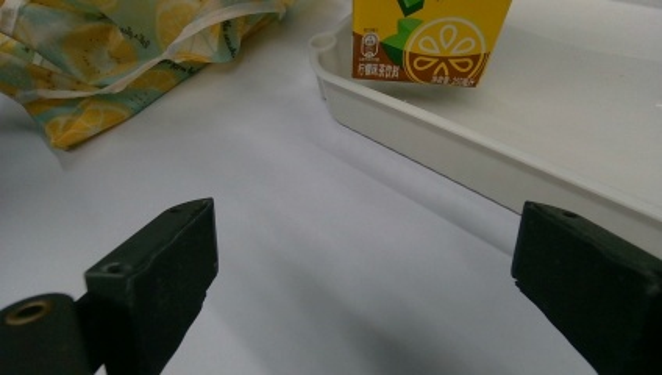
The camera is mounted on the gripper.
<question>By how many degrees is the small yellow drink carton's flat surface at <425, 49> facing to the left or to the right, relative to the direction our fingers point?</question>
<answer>10° to the left</answer>
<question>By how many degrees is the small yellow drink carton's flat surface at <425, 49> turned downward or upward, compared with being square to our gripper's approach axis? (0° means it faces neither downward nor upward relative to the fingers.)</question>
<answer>28° downward</answer>
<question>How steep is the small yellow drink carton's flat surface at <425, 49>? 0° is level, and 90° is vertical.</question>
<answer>78°</answer>
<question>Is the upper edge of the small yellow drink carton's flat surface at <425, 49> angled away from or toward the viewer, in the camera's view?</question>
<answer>Toward the viewer</answer>
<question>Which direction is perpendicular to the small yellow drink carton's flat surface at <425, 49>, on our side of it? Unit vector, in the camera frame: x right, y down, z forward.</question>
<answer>(-0.15, 0.70, -0.70)</answer>
